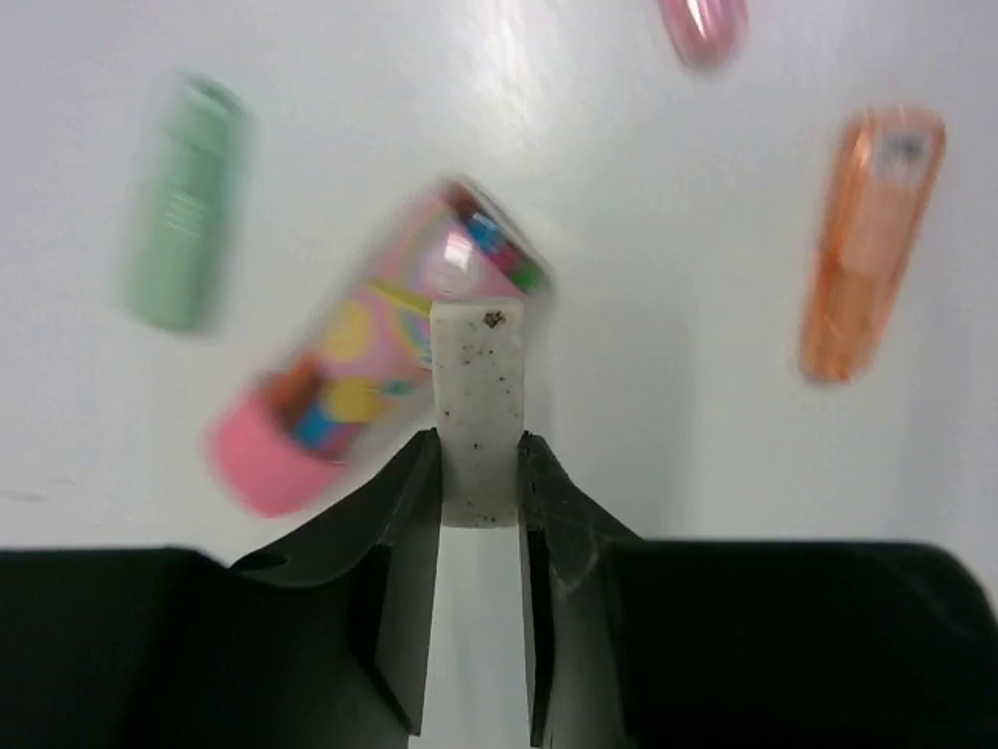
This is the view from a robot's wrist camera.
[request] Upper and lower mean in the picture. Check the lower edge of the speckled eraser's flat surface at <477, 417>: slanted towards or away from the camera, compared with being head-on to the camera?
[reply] Away from the camera
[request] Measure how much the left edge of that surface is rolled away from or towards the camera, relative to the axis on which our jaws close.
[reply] Towards the camera by 4°
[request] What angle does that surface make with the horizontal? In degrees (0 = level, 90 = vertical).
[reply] 13°
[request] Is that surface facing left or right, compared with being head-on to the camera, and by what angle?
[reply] Right by 2°
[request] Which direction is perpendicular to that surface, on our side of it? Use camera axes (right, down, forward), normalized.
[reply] [0.07, 0.39, -0.92]
